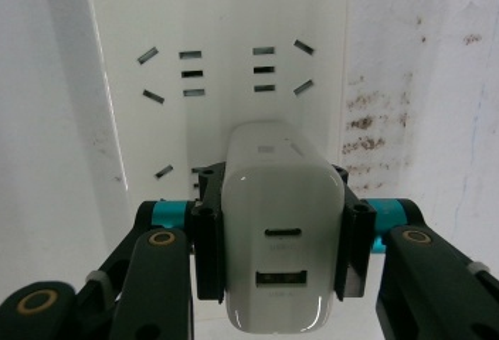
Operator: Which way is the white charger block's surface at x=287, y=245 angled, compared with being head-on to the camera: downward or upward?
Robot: Down.
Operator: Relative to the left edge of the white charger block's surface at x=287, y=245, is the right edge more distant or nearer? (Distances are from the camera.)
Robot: More distant.
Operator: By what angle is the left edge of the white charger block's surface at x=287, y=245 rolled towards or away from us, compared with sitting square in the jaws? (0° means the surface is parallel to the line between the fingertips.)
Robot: 3° towards.
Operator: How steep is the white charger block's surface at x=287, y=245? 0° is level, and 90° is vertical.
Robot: 3°.
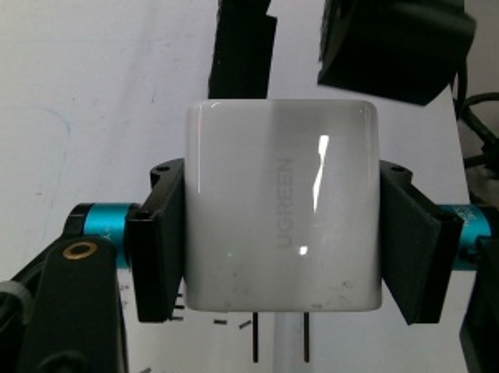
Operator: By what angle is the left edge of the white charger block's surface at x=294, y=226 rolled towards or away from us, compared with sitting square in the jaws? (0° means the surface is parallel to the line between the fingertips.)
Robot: 0°.
